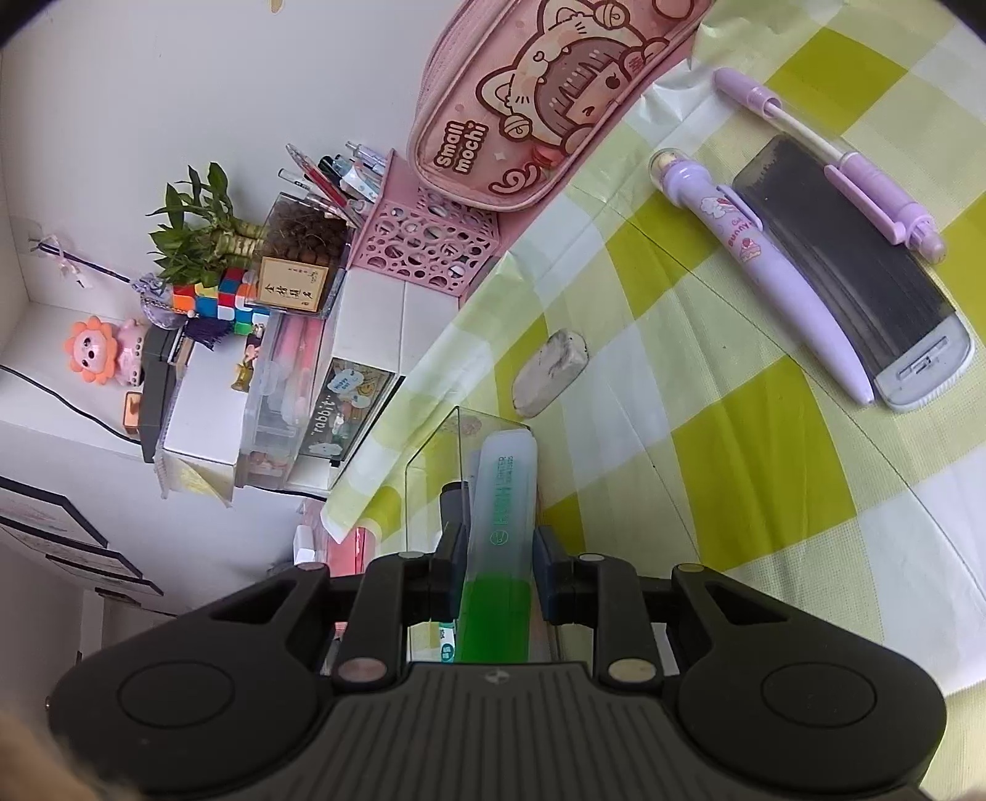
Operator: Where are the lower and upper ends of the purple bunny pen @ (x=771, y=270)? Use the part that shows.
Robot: (x=869, y=404) and (x=654, y=154)
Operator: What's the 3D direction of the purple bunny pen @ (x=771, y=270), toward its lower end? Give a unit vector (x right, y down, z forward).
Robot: (0.19, 0.78, -0.60)
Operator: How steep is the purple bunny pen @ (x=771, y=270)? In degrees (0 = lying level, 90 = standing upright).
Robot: 4°.
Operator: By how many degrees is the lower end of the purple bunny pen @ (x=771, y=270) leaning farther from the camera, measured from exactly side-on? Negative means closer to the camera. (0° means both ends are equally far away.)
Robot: -39
